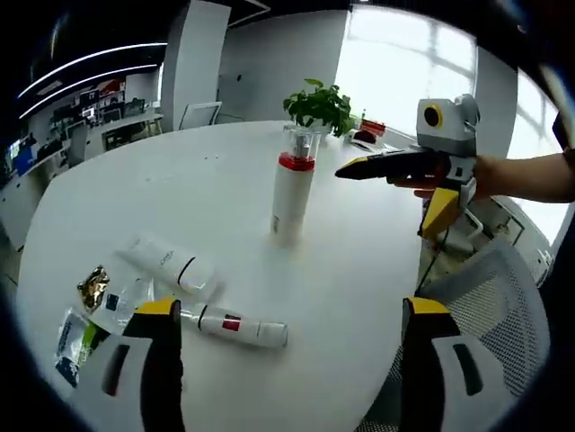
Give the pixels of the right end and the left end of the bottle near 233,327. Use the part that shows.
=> 287,339 and 181,308
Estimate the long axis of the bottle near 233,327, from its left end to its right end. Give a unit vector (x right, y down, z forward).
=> (0.98, 0.21, -0.02)
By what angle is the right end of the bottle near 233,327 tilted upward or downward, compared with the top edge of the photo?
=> 16 deg down
